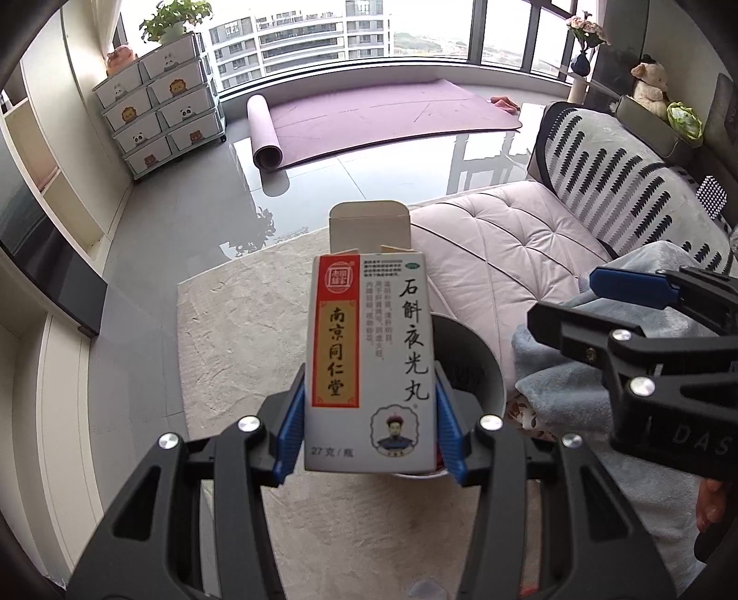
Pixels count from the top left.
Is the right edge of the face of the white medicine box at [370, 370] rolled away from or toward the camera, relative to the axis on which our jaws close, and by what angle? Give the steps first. Normal (right, down, forward): [-0.06, -0.36, -0.93]
Line between the fingertips: [1.00, 0.01, 0.01]
Result: 4° toward
